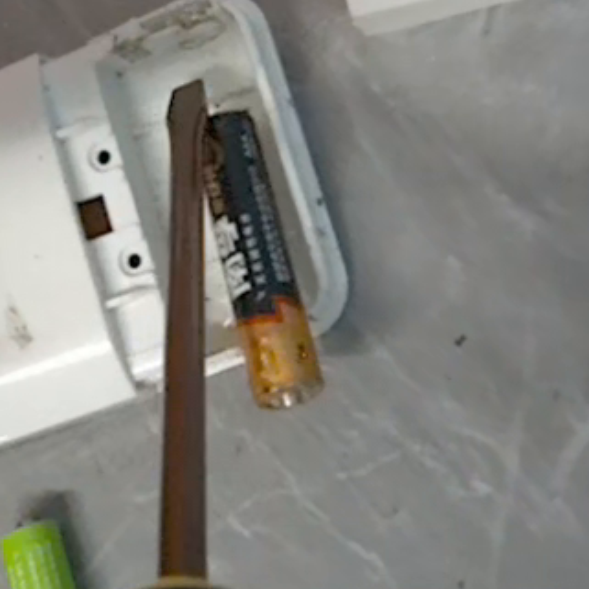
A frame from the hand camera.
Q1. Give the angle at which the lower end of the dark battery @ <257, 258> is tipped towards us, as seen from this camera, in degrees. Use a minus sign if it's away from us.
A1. 21

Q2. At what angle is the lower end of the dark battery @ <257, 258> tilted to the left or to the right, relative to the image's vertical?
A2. 13 degrees to the right

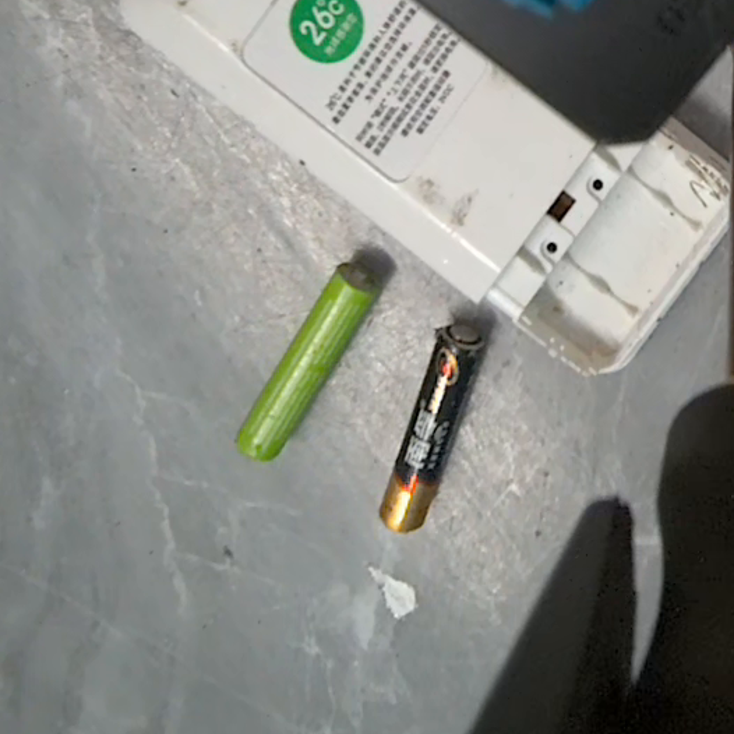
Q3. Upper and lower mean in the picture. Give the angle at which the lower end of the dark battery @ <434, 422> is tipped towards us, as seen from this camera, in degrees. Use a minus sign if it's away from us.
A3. -29

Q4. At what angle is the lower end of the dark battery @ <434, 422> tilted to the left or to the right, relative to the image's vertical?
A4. 18 degrees to the left

